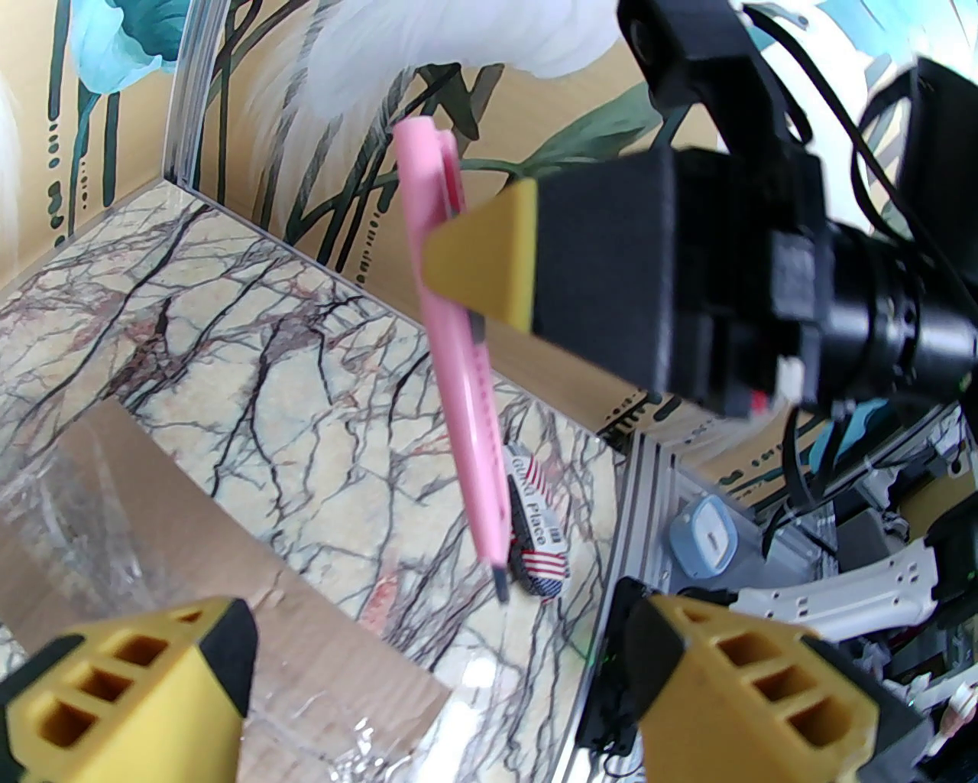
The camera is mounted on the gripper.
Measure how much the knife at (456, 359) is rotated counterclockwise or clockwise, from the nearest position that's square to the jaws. 13° counterclockwise
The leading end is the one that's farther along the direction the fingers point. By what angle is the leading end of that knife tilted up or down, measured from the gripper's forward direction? 71° up
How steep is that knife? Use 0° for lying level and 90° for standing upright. 35°
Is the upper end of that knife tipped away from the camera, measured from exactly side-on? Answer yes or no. no
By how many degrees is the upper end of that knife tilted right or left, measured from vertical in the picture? 12° left
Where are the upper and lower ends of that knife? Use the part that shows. (405, 118) and (505, 601)
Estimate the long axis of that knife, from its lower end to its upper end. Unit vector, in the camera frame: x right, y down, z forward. [-0.19, -0.96, -0.20]
